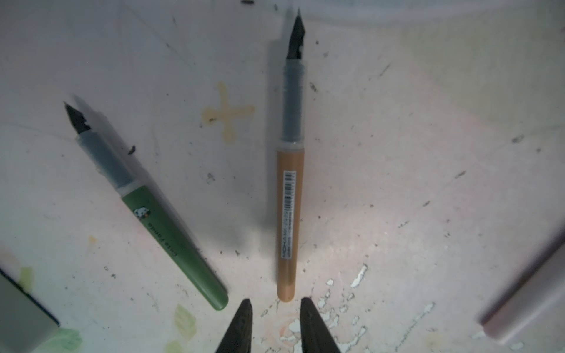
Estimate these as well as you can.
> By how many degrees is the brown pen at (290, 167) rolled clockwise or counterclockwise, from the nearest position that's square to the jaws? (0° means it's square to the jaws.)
1 degree CW
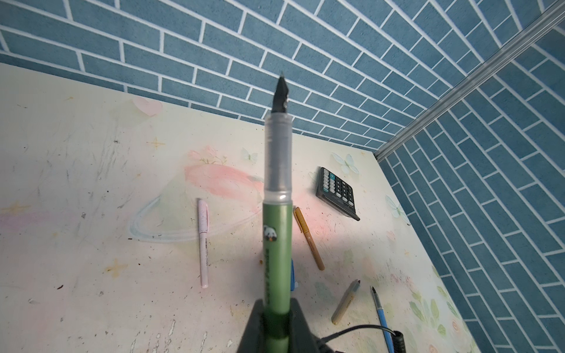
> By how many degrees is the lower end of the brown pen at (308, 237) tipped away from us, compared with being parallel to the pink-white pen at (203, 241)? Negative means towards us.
8
